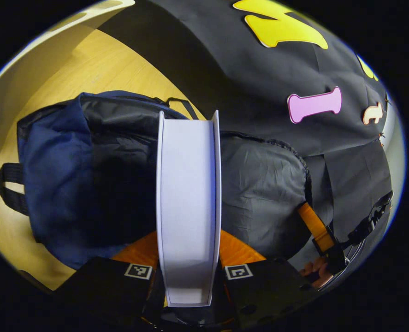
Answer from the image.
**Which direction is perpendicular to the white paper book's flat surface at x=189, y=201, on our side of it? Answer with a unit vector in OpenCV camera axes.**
x=0.14, y=-0.16, z=-0.98

